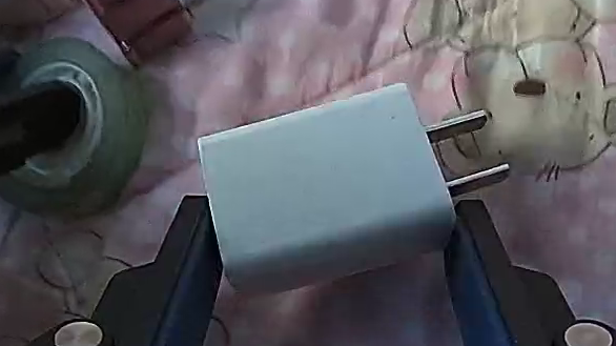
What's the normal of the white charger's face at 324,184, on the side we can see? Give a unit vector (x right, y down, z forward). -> x=-0.11, y=-0.36, z=-0.93
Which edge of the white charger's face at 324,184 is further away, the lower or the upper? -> upper
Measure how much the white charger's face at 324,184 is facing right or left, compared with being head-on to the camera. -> left by 5°
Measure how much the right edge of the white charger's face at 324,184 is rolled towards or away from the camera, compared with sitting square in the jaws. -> towards by 4°
